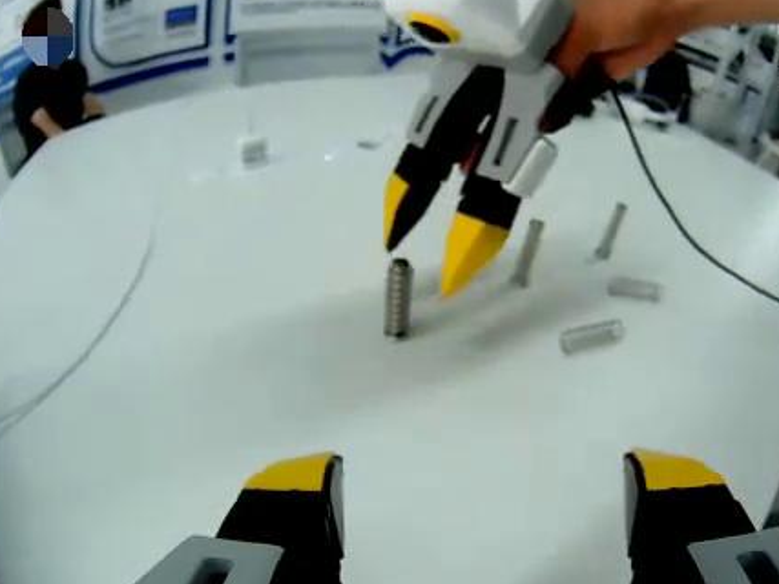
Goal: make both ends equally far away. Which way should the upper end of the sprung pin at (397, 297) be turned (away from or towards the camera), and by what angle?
Turn it 42° away from the camera.
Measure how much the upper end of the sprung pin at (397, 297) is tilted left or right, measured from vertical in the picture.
4° right.
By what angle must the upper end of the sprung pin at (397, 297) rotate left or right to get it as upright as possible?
0°.
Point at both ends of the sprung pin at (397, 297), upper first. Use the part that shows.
(400, 256) and (395, 338)
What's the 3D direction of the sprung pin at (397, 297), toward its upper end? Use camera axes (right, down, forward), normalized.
[0.04, -0.76, -0.65]
